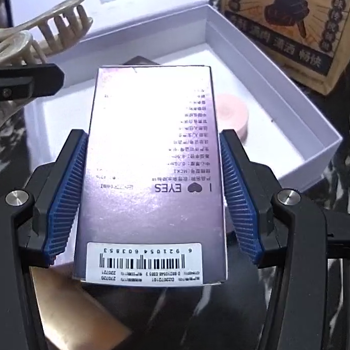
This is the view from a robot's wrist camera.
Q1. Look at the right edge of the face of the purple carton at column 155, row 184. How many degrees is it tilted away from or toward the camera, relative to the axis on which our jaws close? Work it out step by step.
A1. Normal (right, down, forward): (0.02, -0.29, -0.96)
Line between the fingertips: (1.00, -0.01, 0.07)
Result: 3 degrees toward the camera.

